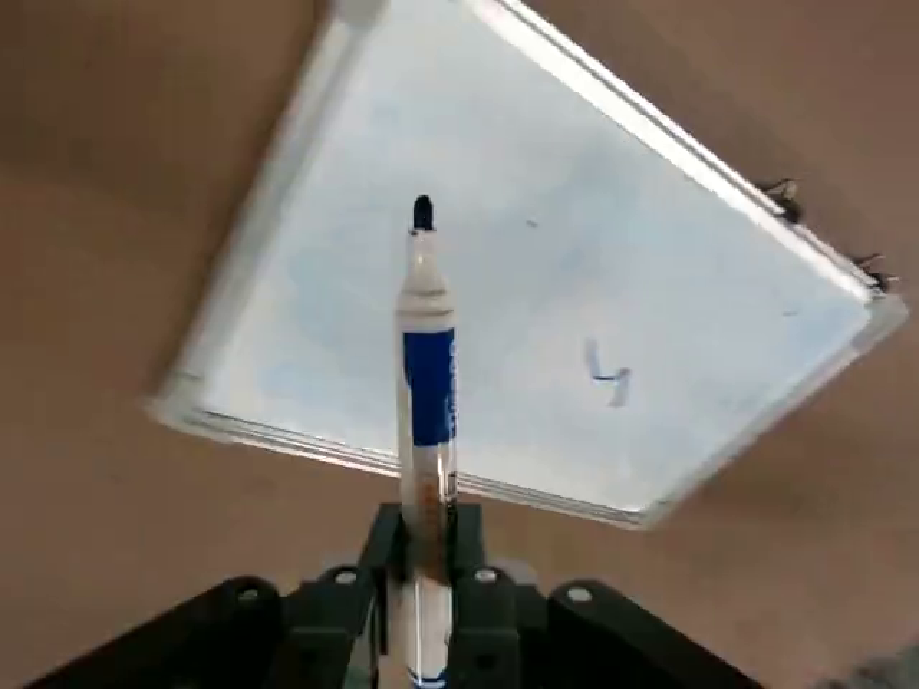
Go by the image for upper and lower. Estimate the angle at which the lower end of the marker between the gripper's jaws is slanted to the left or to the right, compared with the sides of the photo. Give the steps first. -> Ends: lower (431, 688); upper (423, 195)
Result: 1° to the right
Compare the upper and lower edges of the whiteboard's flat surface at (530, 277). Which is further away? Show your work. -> Normal (right, down, forward): (0.20, 0.62, -0.76)
Result: The lower edge
